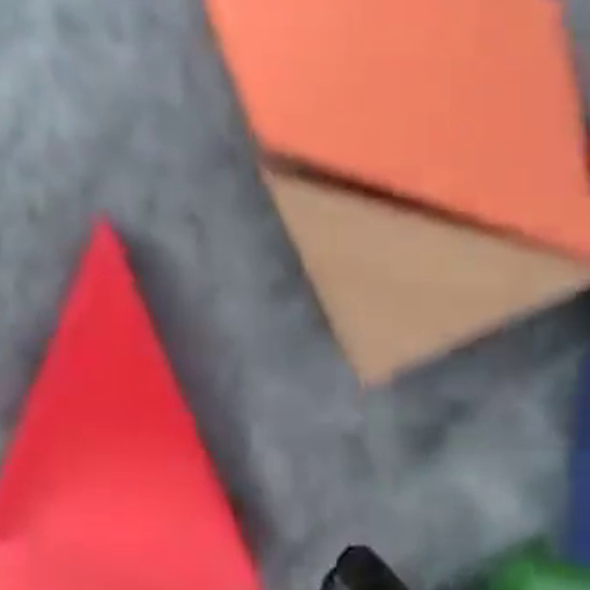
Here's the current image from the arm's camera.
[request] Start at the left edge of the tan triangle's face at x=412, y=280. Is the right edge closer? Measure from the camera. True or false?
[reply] false
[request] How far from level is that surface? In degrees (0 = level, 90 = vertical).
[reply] 2 degrees
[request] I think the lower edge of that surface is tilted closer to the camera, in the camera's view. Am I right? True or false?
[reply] false
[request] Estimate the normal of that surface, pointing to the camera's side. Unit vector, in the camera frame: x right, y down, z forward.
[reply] [0.22, 0.34, -0.91]
